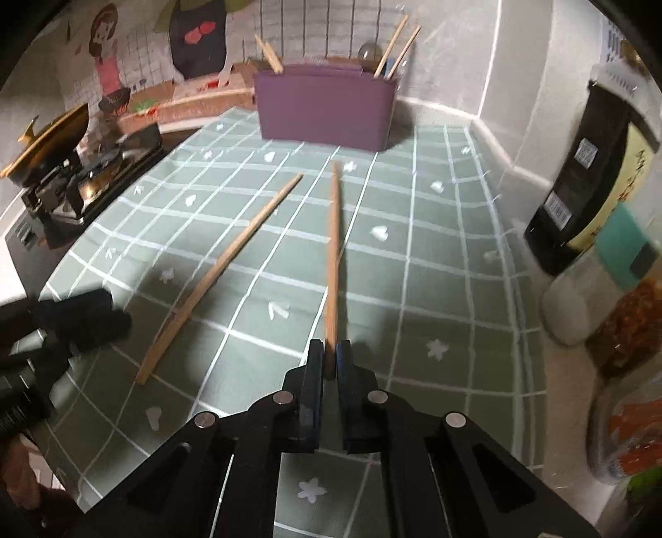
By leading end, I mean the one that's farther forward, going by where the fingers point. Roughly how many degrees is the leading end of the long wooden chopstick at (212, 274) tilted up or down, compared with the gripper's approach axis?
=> Up by 37°
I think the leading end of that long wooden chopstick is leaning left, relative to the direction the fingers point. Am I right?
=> Nope
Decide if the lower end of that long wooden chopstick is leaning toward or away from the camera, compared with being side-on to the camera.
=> Toward
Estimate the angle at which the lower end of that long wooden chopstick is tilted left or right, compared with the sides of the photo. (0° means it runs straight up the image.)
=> Left by 38°
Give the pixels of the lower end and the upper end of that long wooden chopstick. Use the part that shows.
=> (138, 384) and (302, 174)
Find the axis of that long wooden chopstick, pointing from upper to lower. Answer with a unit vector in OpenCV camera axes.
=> (-0.37, 0.70, -0.60)
